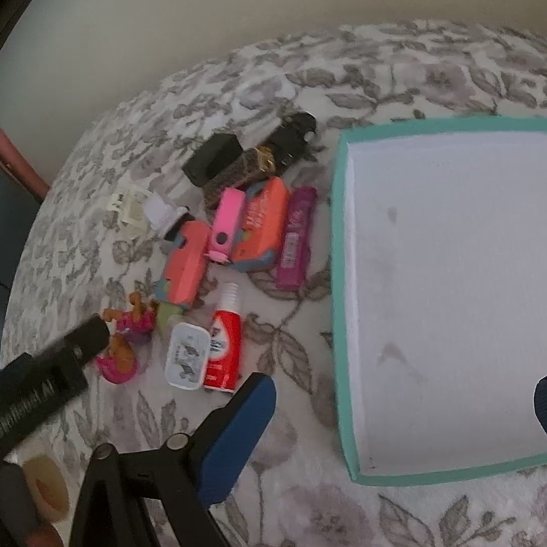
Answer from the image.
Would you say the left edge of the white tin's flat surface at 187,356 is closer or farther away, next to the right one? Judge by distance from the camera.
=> Closer.
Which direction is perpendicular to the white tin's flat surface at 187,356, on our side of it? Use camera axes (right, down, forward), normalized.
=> (0.42, 0.01, -0.91)
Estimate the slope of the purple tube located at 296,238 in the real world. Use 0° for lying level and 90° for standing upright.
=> 1 degree.
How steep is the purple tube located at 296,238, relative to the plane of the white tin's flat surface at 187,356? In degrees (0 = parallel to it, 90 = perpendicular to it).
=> 16 degrees.
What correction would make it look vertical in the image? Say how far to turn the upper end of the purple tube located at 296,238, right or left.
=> Turn it left by 8 degrees.
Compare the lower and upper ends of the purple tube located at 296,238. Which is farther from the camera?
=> Upper.
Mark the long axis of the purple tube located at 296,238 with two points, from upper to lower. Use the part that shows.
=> 304,185 and 289,292
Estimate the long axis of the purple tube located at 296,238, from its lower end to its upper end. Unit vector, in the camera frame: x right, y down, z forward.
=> (0.13, -0.93, 0.35)
